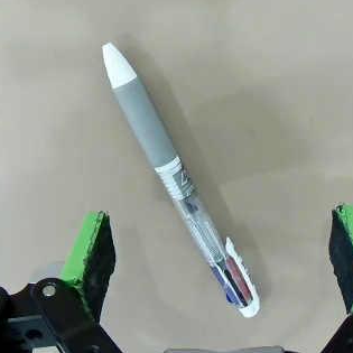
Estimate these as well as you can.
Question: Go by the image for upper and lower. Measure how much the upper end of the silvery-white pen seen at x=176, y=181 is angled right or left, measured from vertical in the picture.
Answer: 29 degrees left

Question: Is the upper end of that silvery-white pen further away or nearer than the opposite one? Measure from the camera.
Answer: Nearer

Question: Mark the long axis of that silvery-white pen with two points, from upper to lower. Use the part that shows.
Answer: x=104, y=45 and x=254, y=315

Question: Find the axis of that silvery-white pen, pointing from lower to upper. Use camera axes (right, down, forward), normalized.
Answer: (-0.45, -0.81, -0.37)

